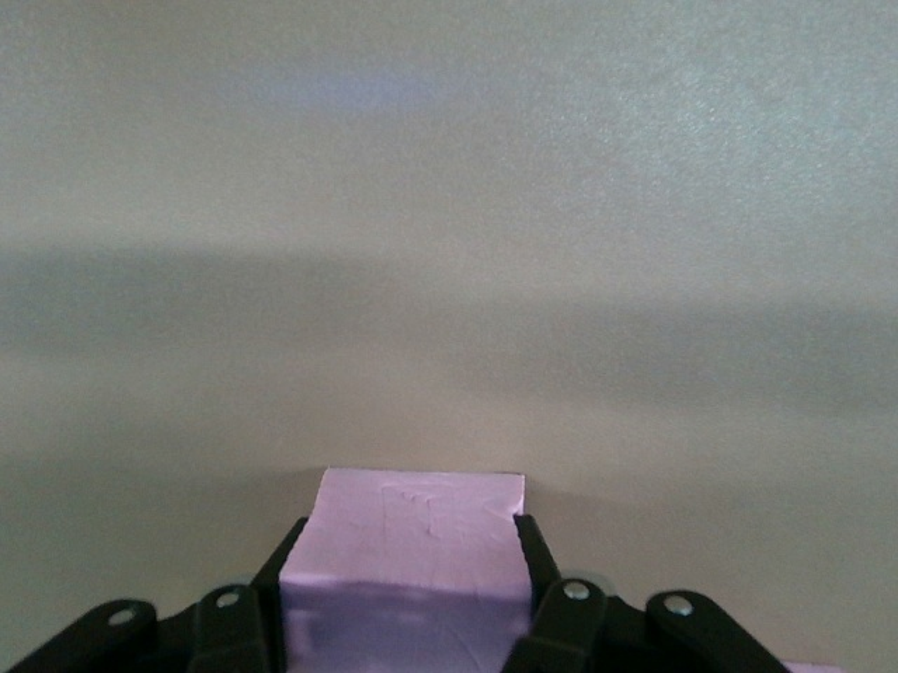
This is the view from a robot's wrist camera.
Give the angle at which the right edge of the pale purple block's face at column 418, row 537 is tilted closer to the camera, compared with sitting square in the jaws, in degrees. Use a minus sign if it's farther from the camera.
-3
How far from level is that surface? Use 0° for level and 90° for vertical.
88°.
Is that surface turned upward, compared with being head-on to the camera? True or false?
True.
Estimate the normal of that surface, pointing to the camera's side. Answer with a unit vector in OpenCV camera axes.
(0.03, -0.98, -0.19)
